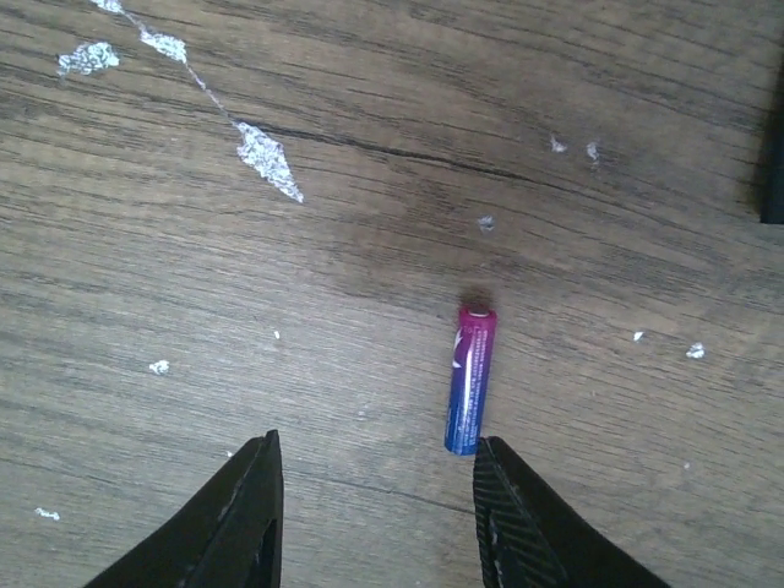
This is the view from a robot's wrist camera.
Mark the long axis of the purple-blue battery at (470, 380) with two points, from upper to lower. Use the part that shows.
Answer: (480, 307) and (460, 455)
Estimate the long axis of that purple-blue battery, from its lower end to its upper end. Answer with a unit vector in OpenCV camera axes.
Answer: [0.07, -0.95, -0.31]
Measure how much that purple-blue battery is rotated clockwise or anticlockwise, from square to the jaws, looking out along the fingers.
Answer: clockwise by 4°
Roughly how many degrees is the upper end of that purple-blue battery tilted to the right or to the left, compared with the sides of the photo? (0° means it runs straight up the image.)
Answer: to the right by 8°
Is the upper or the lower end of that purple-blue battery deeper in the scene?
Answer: the lower end
